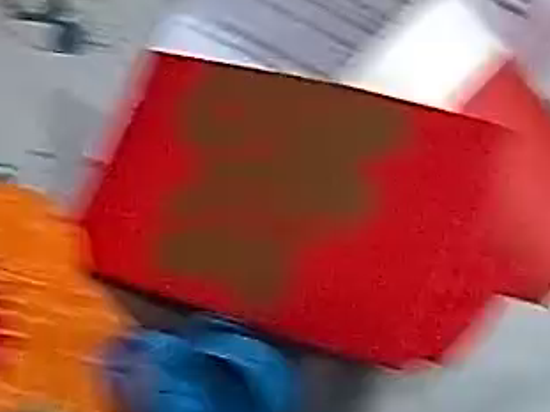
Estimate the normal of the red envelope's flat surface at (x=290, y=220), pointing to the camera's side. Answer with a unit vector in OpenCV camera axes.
x=-0.37, y=-0.42, z=-0.83
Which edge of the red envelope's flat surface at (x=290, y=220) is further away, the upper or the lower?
the upper edge
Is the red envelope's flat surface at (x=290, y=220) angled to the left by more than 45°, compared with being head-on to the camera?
no
